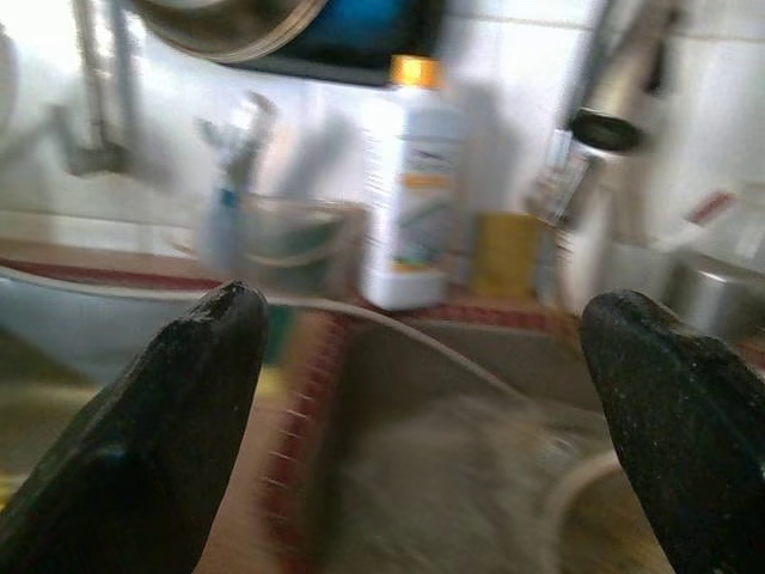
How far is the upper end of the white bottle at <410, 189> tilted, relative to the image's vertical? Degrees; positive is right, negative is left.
2

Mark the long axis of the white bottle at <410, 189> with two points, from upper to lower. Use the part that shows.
<414, 56> and <406, 311>

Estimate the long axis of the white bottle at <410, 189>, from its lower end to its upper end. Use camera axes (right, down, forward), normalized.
(0.02, -0.97, -0.26)

